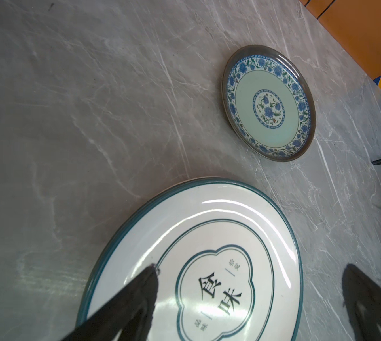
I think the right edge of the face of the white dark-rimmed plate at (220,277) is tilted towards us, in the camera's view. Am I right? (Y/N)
N
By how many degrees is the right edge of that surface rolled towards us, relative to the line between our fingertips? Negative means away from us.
-29
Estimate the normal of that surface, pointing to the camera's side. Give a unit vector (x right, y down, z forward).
[0.21, -0.15, -0.97]
